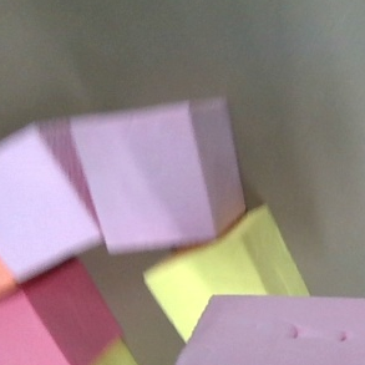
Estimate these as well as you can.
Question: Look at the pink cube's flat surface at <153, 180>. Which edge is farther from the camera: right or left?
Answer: left

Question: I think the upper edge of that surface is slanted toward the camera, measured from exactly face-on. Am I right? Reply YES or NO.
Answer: YES

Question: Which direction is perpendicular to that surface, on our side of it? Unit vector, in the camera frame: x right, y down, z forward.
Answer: (-0.38, 0.19, -0.90)

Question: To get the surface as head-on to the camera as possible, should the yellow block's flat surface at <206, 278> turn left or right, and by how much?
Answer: turn it 21 degrees right

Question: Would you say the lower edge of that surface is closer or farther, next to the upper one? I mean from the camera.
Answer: farther

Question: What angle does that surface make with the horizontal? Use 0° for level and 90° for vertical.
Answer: 2 degrees

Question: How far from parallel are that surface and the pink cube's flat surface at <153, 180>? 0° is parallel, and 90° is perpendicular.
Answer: 2 degrees

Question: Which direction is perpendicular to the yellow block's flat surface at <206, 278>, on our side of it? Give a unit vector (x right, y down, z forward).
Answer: (-0.36, 0.23, -0.90)

